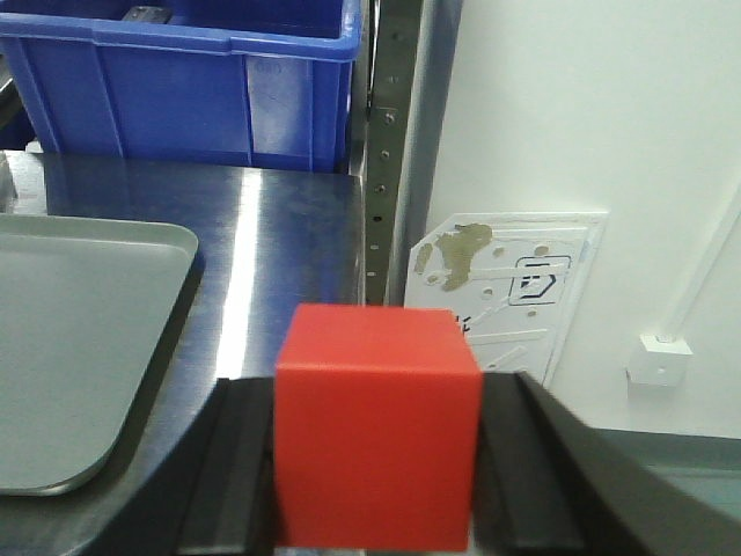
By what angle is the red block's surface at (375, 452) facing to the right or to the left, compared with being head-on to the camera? 4° to the right.
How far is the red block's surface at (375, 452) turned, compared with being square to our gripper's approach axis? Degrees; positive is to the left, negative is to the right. -2
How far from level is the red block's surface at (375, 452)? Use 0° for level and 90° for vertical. 69°.
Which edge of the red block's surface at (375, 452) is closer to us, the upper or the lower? The upper edge.
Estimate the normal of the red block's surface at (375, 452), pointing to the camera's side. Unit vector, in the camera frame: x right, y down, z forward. x=0.05, y=0.27, z=-0.96
